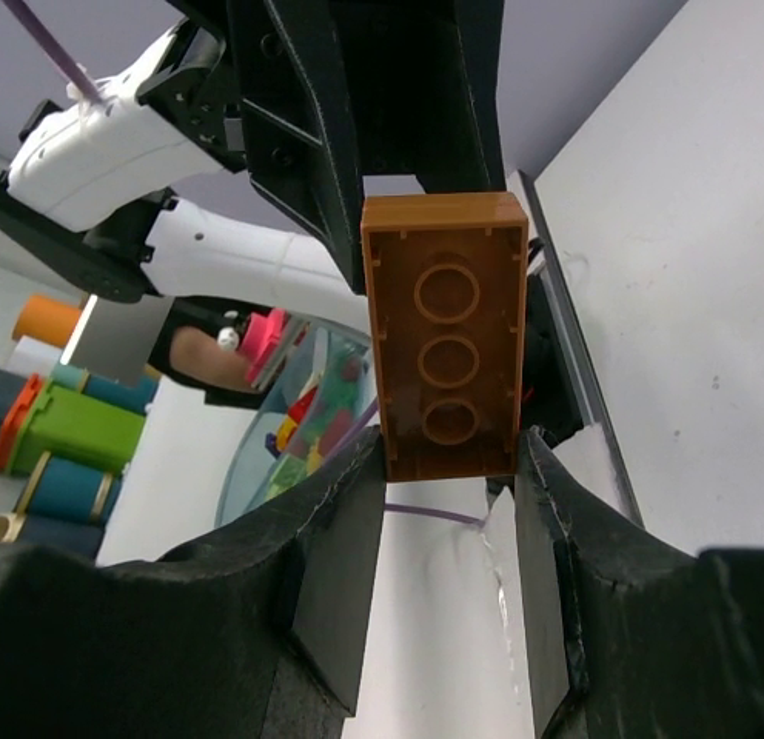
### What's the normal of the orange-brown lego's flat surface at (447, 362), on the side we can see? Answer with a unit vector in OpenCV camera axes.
(-0.09, 0.49, -0.87)

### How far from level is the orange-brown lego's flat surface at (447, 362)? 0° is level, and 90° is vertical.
79°

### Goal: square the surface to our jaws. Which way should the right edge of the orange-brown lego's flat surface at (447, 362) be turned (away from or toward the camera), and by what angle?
turn it toward the camera by 3°

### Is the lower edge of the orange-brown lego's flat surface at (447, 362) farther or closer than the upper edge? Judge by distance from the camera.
farther

